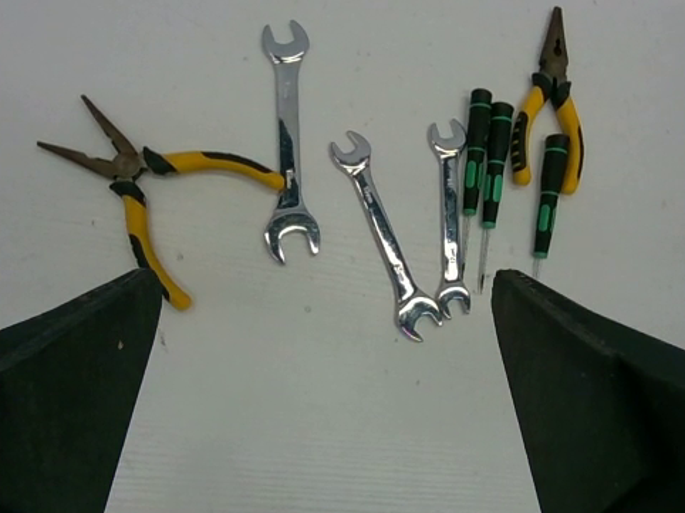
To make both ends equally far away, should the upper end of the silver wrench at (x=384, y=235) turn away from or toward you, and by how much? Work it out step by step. Ends: upper (x=344, y=133); lower (x=425, y=339)
Axis, lower to upper (right, down, forward): [-0.36, -0.93, 0.08]
Result: Turn it 5 deg toward me
